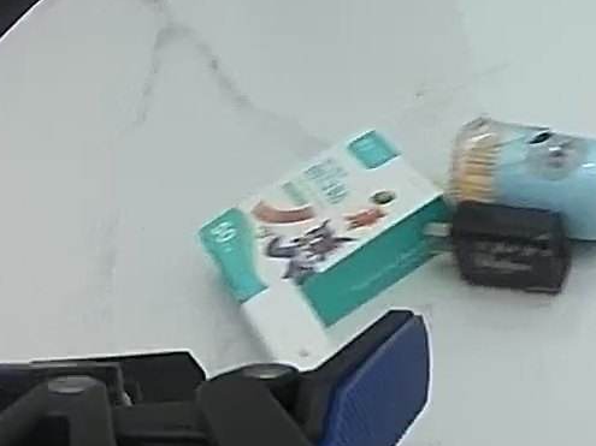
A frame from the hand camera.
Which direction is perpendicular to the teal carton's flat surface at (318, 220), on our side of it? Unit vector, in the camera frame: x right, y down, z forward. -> x=-0.33, y=-0.68, z=-0.66
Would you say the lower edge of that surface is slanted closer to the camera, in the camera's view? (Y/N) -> Y
